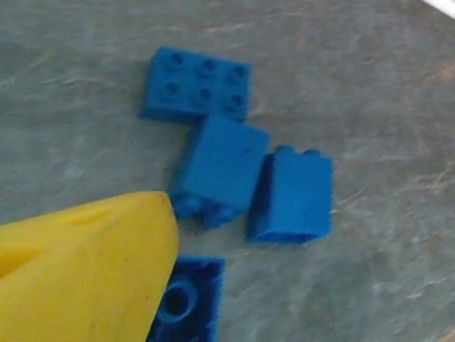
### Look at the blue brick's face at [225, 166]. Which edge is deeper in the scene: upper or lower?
upper

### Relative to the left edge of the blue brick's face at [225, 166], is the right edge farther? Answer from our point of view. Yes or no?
yes

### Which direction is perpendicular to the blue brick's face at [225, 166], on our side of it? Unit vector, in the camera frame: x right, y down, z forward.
x=0.33, y=-0.23, z=-0.92

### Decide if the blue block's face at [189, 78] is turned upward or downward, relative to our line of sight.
up

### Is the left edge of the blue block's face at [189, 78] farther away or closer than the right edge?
closer

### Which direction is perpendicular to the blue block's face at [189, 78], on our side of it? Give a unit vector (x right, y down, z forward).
x=0.34, y=-0.18, z=-0.92

